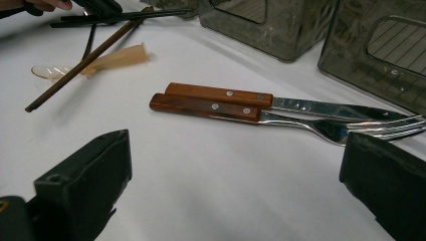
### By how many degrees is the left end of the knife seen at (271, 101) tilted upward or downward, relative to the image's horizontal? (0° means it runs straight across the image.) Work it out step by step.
Ends: left (165, 86); right (406, 120)
Result: 8° upward

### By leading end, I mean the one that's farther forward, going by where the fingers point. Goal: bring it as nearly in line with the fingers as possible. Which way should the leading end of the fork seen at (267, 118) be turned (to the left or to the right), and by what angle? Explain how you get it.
Ends: left (150, 100); right (423, 141)
Axis, right to left (right, down, forward): (-0.96, -0.16, 0.23)
Fingers: (-0.01, -0.29, 0.96)
Result: turn it 74° to the right

